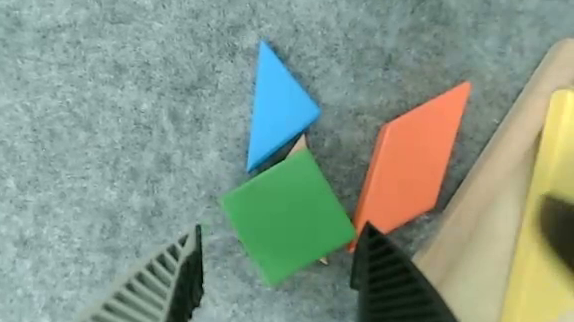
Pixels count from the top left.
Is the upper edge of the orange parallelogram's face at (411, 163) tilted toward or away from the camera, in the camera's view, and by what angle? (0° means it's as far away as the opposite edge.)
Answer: 0°.
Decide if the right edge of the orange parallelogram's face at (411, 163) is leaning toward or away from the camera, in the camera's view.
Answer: Away from the camera.
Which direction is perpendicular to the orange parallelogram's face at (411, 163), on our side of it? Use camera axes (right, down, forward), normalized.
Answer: (0.10, 0.00, -1.00)
